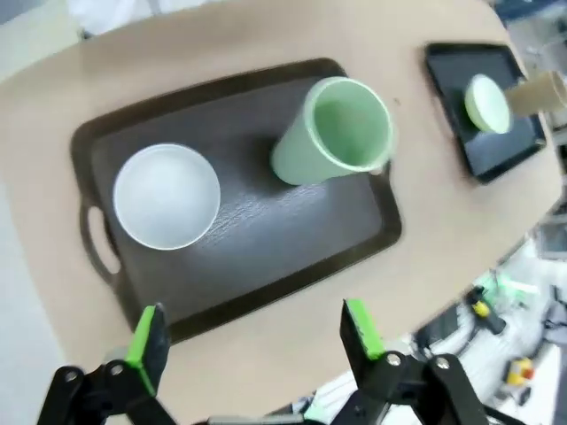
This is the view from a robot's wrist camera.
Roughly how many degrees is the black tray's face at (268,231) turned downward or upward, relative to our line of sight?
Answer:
Upward by 2 deg
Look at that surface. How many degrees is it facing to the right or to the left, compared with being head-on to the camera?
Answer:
To the right by 14 deg
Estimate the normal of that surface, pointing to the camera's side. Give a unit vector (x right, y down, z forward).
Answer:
[0.28, -0.08, -0.95]
